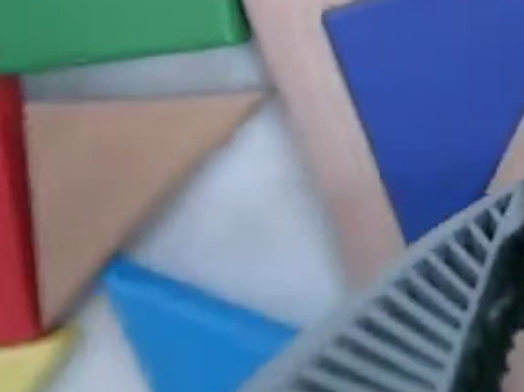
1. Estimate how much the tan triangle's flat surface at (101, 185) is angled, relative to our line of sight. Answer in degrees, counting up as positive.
-15
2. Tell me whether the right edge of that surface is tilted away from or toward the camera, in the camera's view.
toward
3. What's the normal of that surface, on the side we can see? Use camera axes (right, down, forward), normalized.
(-0.27, 0.26, -0.93)
